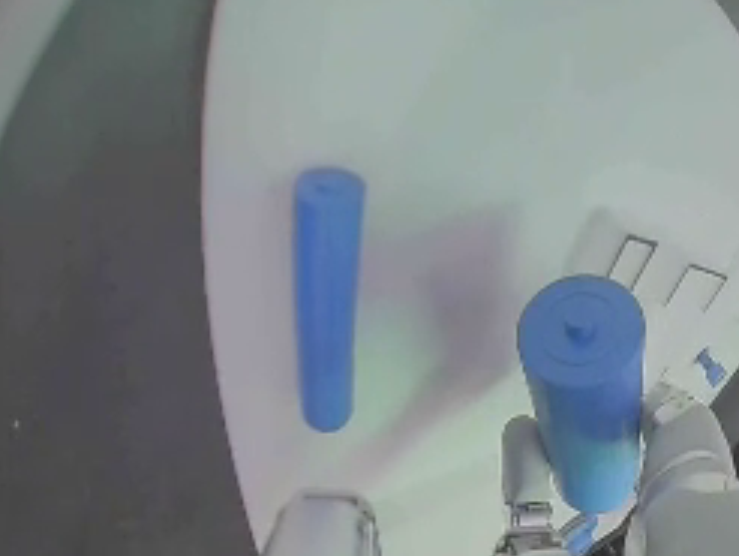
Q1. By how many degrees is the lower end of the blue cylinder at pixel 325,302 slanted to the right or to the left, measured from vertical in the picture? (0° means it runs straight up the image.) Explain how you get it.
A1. Ends: lower 331,431; upper 330,169
Result: 0°

